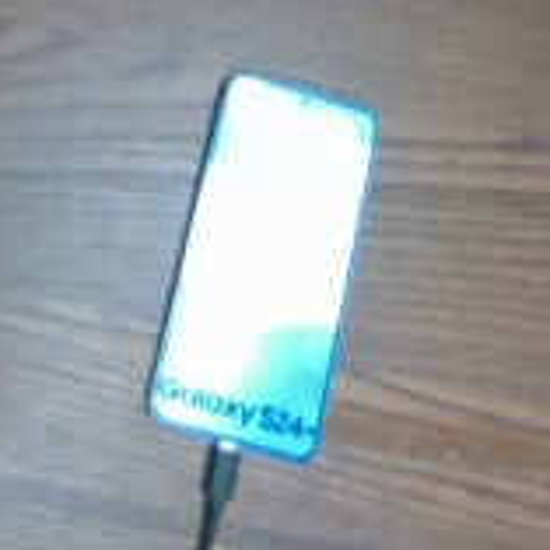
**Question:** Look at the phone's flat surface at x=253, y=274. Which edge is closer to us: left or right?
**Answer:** the left edge

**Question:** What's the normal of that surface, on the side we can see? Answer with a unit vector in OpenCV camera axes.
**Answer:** [0.29, -0.02, -0.96]

